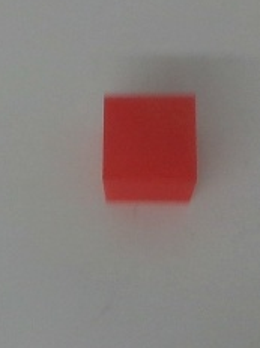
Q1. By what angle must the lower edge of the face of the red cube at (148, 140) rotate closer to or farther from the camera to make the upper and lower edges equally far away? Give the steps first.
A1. Normal (right, down, forward): [-0.01, -0.28, -0.96]
Result: turn it farther from the camera by 19 deg

